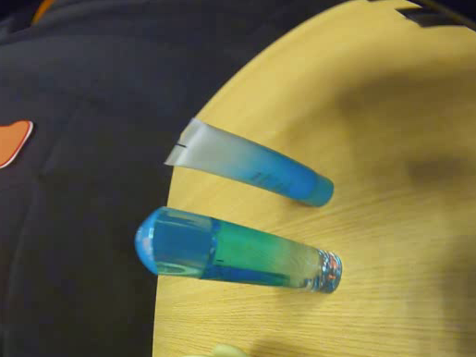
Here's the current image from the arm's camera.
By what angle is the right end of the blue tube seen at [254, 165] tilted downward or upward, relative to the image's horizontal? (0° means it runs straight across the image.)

Downward by 21 degrees

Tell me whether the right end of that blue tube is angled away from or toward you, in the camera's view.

Away from me

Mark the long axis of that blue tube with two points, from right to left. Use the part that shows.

[329, 198] and [175, 139]

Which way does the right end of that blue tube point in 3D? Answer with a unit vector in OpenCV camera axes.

(0.86, 0.34, 0.39)

